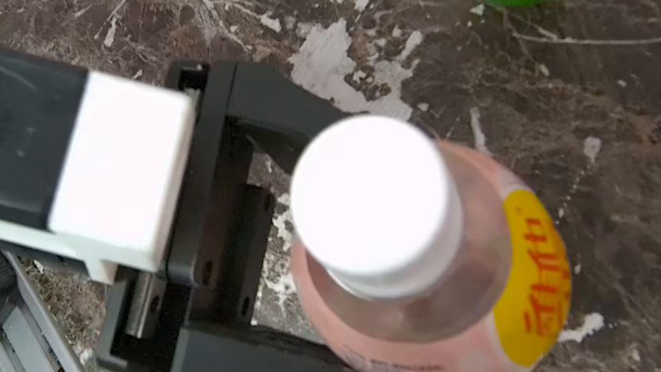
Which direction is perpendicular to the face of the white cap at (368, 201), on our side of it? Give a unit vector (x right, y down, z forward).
x=-0.12, y=-0.14, z=-0.98
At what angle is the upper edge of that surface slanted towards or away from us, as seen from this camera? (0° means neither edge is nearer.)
Away from us by 7 degrees.
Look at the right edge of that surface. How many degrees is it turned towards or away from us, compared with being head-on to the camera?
Towards us by 3 degrees.
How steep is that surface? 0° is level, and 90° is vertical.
13 degrees.
